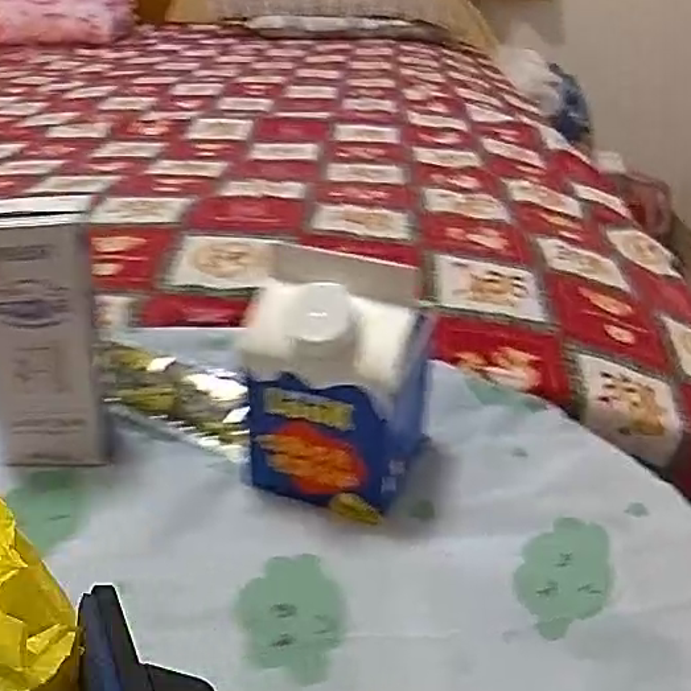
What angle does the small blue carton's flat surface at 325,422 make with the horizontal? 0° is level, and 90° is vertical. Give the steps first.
Normal (right, down, forward): [-0.32, 0.47, -0.82]
Up: [0.04, -0.89, -0.46]
Result: 87 deg.
